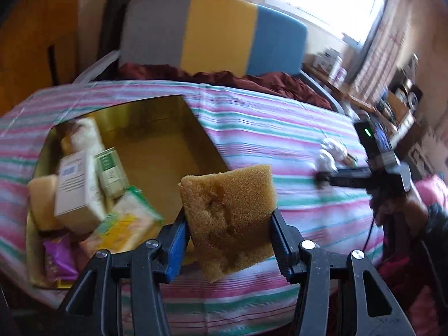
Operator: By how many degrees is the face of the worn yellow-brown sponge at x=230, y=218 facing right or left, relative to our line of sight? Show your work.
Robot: Normal (right, down, forward): x=0.12, y=-0.11, z=-0.99
Result: 9° right
